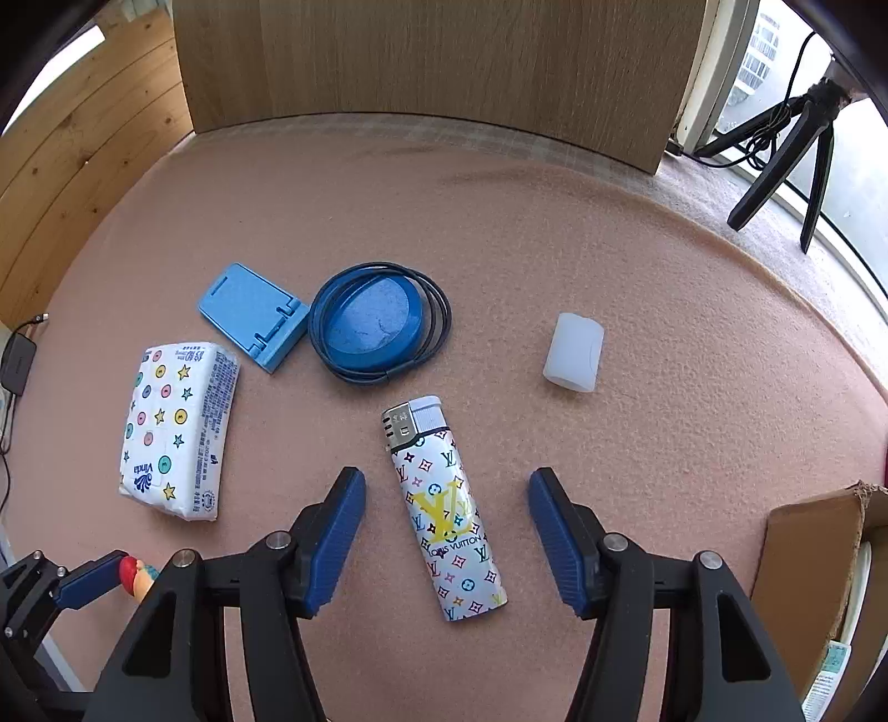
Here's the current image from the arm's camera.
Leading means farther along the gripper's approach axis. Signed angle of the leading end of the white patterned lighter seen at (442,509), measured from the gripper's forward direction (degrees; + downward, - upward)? -54
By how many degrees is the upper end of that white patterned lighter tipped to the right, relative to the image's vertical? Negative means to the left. -18
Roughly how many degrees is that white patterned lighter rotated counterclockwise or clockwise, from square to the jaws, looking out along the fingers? CCW by 22 degrees
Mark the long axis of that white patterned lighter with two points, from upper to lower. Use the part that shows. (408,401) and (479,614)
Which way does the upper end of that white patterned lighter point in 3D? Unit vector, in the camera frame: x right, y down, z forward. x=-0.31, y=-0.86, z=0.41
